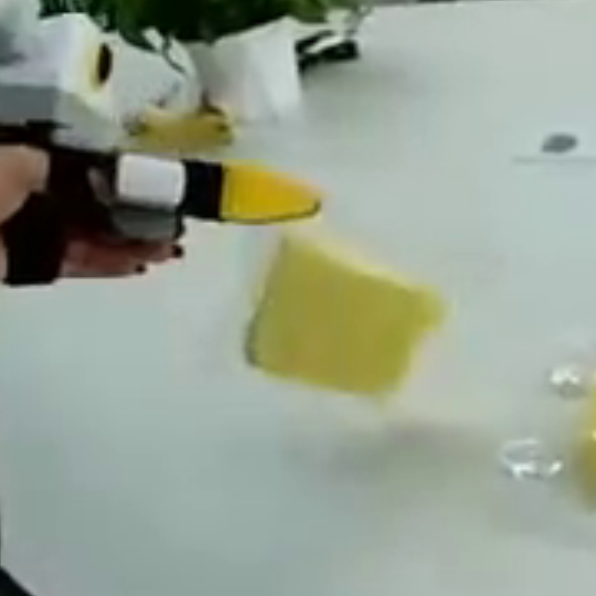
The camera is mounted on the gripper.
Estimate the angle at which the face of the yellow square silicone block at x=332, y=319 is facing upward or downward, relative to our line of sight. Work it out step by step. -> Normal (right, down, forward): [0.03, 0.14, -0.99]
Result: 10° downward
